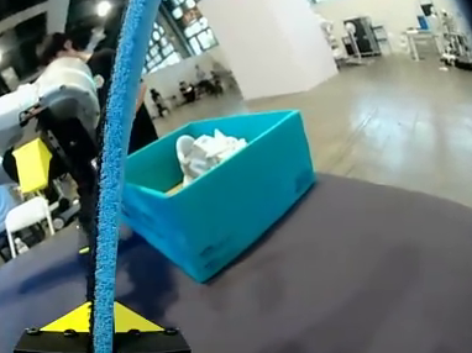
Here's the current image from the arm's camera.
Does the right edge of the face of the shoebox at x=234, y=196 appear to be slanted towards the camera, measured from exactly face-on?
no
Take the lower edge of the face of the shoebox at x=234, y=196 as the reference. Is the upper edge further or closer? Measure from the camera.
closer
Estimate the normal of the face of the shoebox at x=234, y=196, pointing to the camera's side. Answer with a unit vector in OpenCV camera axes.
(0.68, 0.11, -0.73)
